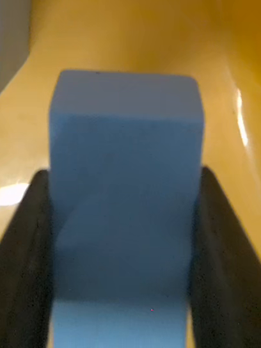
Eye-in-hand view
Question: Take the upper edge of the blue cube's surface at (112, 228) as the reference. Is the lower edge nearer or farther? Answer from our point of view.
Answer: farther

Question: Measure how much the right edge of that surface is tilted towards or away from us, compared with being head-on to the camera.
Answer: 3° towards

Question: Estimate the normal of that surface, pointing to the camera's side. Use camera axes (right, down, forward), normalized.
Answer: (-0.01, 0.56, -0.83)

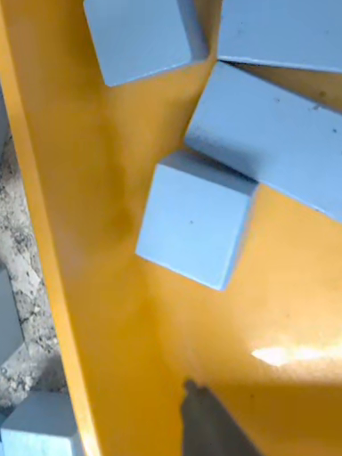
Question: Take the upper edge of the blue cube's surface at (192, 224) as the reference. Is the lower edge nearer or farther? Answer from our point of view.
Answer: farther

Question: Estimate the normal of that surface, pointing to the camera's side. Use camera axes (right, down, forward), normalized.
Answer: (-0.23, 0.22, -0.95)

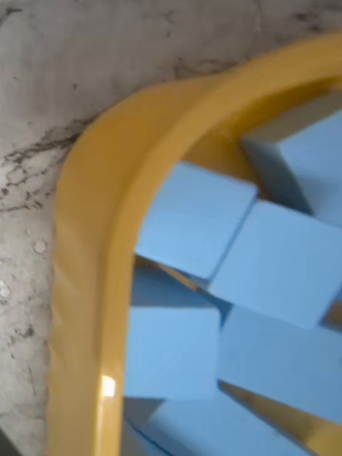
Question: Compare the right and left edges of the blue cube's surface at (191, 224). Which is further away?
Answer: right

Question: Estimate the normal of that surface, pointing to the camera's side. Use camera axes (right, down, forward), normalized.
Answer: (0.50, 0.27, -0.82)

